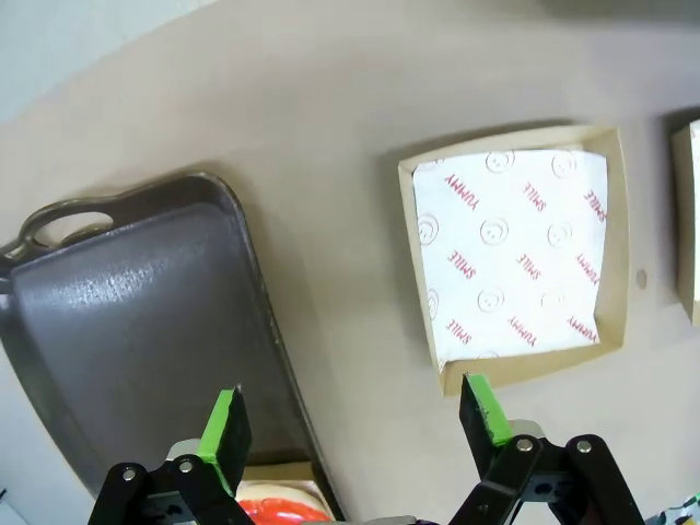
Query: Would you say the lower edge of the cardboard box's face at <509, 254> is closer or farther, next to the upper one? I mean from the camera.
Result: Farther
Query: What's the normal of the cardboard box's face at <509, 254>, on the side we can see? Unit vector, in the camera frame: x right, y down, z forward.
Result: (-0.06, 0.29, -0.96)
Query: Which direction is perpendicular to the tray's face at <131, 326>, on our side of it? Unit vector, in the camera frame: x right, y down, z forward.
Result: (-0.07, 0.27, -0.96)
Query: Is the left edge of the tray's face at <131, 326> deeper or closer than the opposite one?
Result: Deeper
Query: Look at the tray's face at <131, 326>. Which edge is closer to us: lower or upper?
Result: The upper edge
